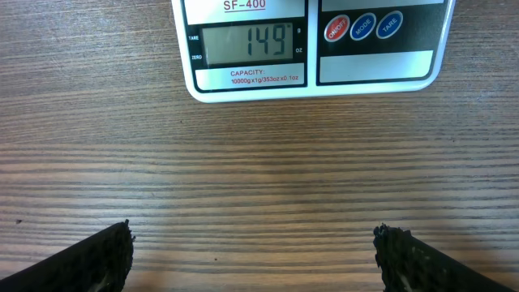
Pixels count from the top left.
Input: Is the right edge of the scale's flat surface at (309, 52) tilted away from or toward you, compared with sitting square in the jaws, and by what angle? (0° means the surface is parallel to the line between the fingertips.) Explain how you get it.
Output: Normal (right, down, forward): x=-0.01, y=0.41, z=-0.91
Line between the fingertips: x=1.00, y=0.01, z=0.00
Result: 0 deg
